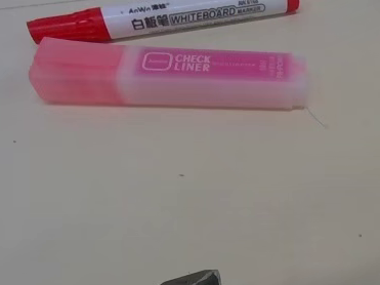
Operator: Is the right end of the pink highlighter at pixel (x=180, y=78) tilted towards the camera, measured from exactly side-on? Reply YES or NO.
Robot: YES
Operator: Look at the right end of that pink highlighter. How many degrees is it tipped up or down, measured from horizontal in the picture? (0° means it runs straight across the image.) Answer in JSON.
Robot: {"direction": "down", "degrees": 3}
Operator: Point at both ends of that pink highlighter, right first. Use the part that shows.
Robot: (x=307, y=85) and (x=28, y=71)
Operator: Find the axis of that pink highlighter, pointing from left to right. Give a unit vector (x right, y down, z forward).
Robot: [0.98, 0.00, -0.19]
